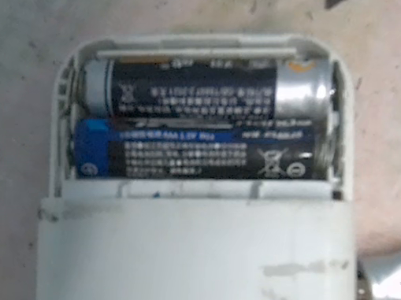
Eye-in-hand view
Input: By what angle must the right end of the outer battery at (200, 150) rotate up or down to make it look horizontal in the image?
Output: turn it 1° up
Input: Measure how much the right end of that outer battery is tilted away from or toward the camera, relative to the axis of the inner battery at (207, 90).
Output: 0°
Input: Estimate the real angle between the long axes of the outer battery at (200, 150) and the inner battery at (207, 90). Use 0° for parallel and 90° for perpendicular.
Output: 0°
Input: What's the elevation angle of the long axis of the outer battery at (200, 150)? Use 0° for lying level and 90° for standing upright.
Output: 4°
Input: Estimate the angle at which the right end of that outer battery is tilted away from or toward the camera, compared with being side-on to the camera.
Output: 2° toward
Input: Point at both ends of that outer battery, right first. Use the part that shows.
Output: (328, 152) and (73, 149)
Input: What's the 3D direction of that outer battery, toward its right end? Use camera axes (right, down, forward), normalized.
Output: [1.00, 0.01, -0.04]
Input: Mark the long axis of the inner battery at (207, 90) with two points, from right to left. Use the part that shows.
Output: (333, 90) and (83, 90)
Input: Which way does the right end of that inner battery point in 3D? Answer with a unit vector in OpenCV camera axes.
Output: [1.00, 0.01, -0.04]
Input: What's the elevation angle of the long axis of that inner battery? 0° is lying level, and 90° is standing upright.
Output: 4°
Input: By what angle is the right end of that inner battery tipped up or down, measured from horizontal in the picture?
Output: 0°
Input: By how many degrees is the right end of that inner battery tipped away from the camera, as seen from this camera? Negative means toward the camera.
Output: -1
